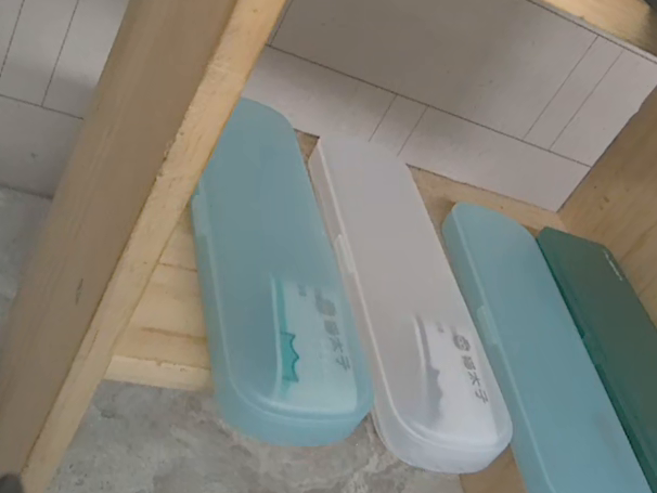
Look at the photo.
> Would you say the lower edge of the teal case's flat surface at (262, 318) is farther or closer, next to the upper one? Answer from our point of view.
closer
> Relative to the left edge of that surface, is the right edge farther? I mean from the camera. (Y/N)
Y
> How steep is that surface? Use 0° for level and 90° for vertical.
4°
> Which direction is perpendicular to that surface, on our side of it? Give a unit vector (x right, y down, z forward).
x=0.39, y=-0.68, z=-0.62
